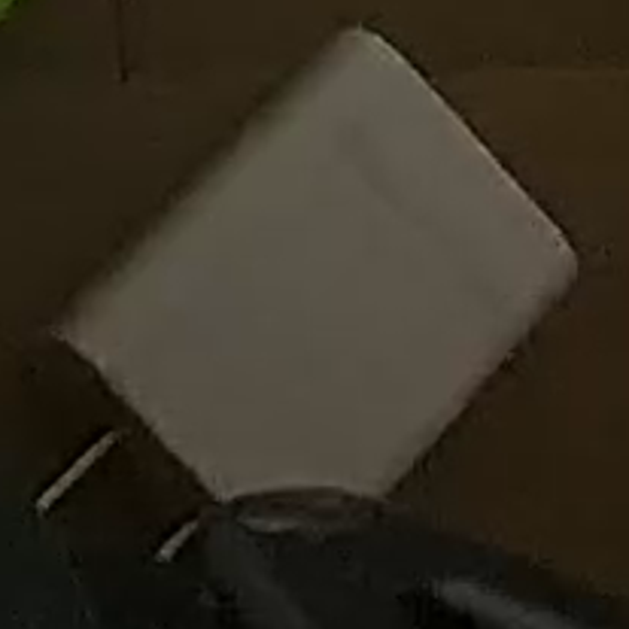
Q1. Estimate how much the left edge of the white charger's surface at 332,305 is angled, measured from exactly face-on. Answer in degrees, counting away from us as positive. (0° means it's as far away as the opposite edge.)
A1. -22

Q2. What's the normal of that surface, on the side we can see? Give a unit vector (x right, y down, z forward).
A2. [0.36, -0.14, -0.92]

